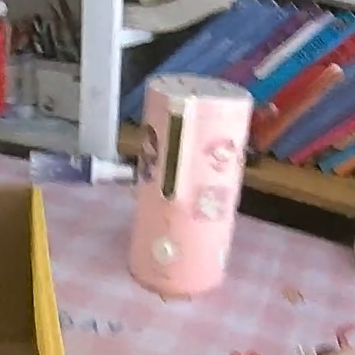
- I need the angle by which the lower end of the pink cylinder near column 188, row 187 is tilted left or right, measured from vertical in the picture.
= Left by 10°.
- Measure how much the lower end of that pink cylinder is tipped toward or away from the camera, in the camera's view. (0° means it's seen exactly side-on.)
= Away by 22°.
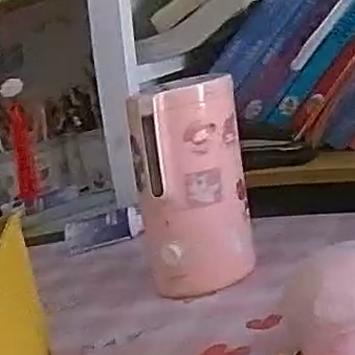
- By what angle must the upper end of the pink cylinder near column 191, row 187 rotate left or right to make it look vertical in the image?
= Turn it right by 7°.
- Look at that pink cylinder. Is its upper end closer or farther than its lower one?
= Closer.
